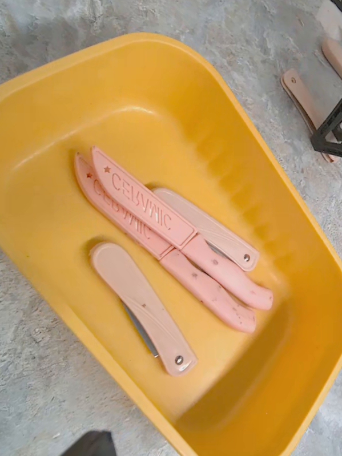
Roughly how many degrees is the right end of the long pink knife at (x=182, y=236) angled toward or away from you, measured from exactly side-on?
away by 16 deg
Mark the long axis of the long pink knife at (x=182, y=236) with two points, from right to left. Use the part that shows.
(x=269, y=310) and (x=86, y=154)
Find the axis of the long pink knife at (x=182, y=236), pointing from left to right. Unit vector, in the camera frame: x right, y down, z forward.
[0.75, 0.62, 0.23]
